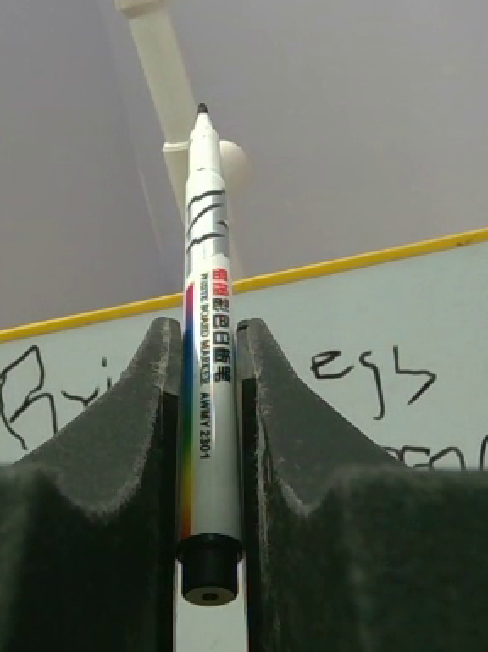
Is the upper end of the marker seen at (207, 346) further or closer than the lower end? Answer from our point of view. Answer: further
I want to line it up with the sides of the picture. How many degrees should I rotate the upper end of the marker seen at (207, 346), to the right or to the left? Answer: turn it right by 1°
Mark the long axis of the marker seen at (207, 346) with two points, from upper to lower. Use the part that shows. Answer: (204, 105) and (211, 605)
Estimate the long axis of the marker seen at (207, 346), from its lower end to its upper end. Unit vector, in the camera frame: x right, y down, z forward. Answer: (-0.05, -0.69, 0.72)
